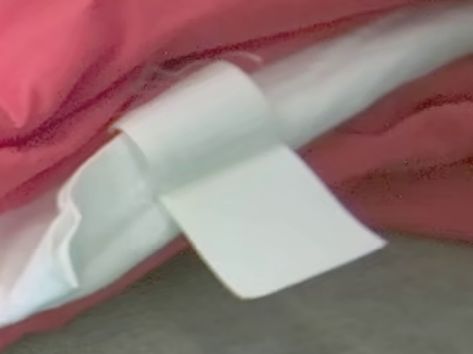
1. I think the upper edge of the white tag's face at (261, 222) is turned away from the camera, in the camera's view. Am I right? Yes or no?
yes
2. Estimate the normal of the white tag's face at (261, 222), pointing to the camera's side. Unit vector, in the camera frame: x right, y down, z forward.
[-0.02, -0.64, -0.77]
